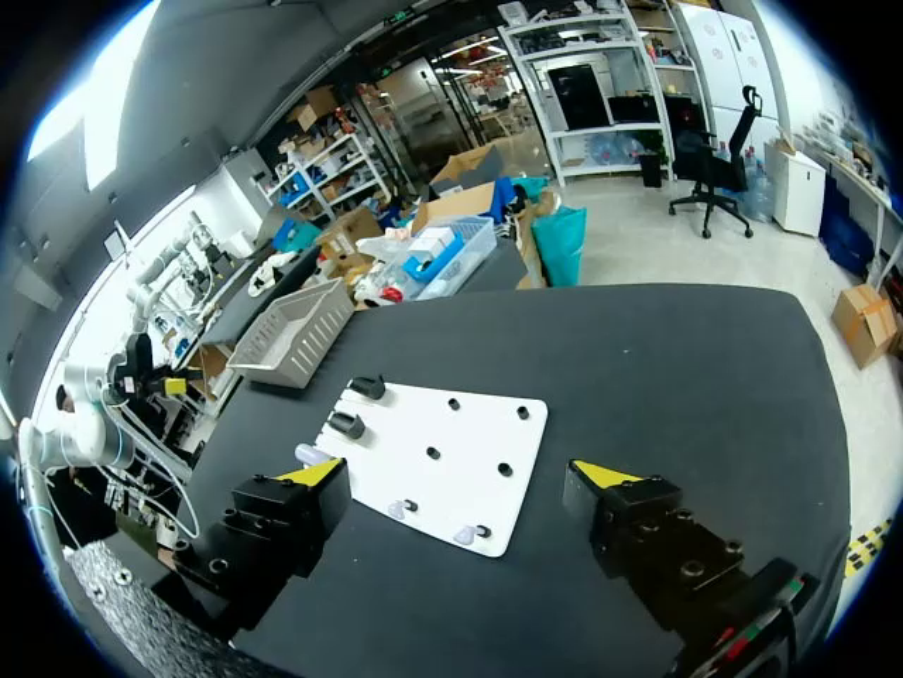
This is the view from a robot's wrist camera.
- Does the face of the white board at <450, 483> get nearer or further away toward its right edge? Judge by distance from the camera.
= nearer
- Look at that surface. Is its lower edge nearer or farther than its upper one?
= nearer
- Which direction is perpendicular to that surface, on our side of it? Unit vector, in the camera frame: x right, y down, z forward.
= [-0.40, -0.66, -0.64]
